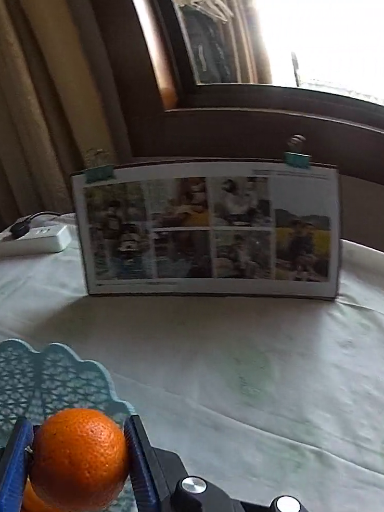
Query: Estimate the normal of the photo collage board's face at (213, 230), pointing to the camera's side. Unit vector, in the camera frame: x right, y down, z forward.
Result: x=-0.04, y=0.19, z=-0.98
